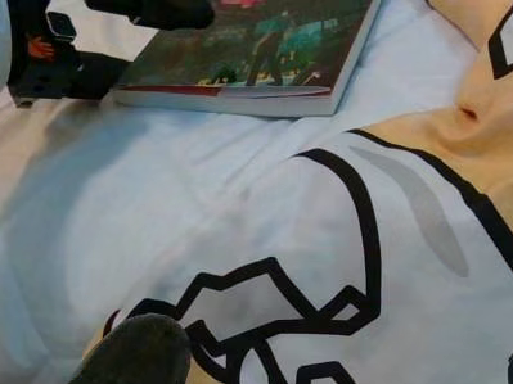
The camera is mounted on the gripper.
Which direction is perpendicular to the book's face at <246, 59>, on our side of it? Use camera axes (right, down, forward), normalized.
[-0.34, -0.68, -0.66]
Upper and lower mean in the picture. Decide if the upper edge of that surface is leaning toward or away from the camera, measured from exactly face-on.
away
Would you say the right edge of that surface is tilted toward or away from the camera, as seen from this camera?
toward
